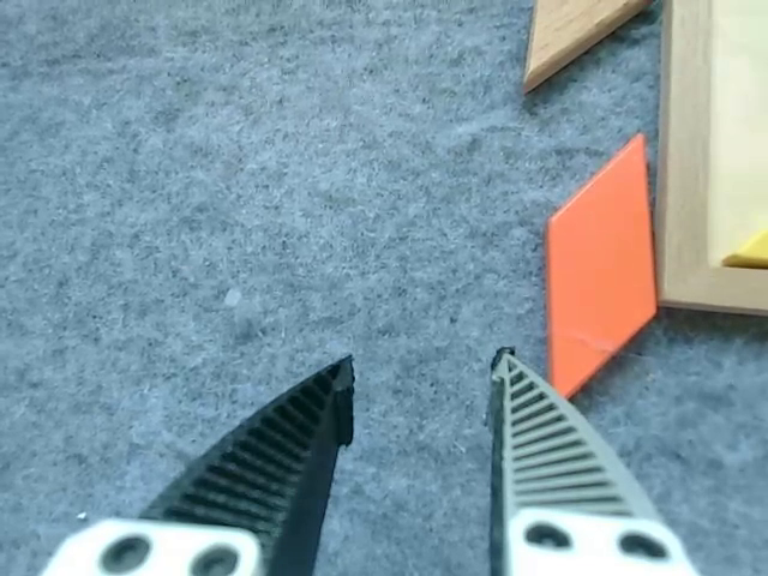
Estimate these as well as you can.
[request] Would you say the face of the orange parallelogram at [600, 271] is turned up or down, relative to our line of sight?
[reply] up
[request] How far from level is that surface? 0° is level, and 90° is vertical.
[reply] 1 degree
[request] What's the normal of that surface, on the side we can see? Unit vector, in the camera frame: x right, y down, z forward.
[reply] x=-0.18, y=-0.21, z=-0.96
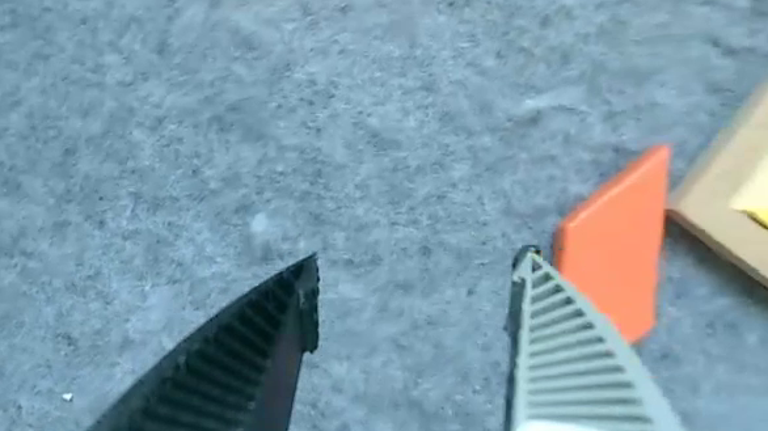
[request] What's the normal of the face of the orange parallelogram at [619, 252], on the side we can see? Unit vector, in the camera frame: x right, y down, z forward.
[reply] x=-0.01, y=-0.03, z=-1.00
